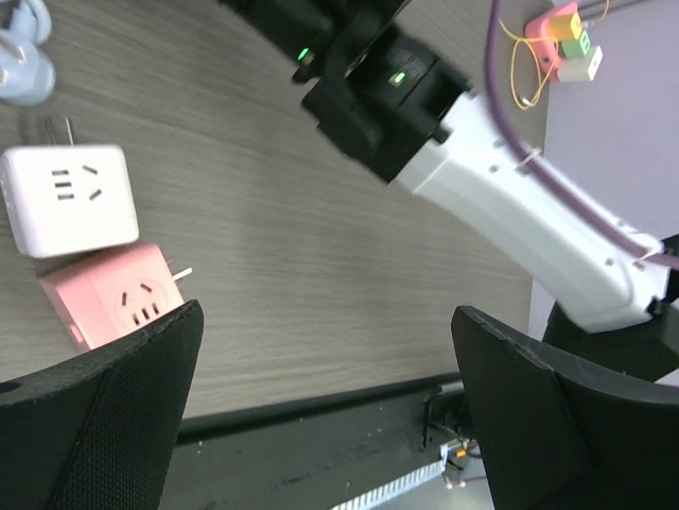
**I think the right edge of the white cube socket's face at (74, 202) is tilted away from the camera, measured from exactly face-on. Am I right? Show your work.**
Normal (right, down, forward): x=0.69, y=0.05, z=-0.73
Result: Yes

